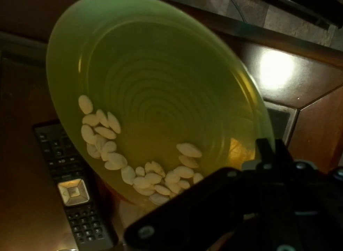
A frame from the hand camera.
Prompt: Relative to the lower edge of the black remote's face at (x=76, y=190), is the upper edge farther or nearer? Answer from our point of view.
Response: Nearer.

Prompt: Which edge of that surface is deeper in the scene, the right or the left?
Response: The left edge.

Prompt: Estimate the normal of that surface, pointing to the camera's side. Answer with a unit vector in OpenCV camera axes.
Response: (-0.11, 0.21, -0.97)

